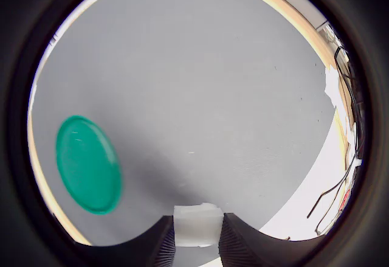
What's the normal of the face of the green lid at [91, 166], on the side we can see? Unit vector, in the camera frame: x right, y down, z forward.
(0.03, -0.01, -1.00)
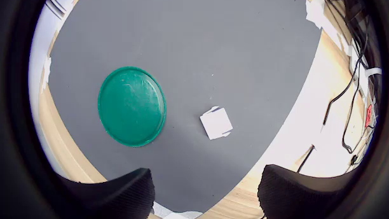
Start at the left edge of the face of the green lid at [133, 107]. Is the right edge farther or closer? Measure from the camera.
closer
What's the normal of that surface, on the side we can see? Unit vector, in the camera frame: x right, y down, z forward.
(-0.07, 0.01, -1.00)
